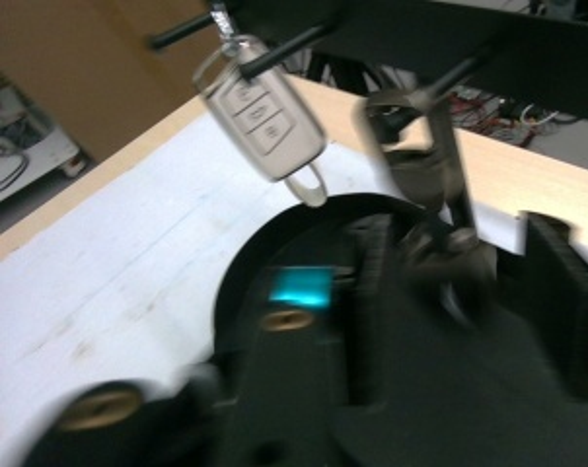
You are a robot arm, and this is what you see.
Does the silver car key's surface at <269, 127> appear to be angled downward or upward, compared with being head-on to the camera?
Downward

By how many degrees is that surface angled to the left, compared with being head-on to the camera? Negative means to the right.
-3

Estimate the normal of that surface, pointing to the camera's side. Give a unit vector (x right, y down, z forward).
(0.11, 0.56, -0.82)

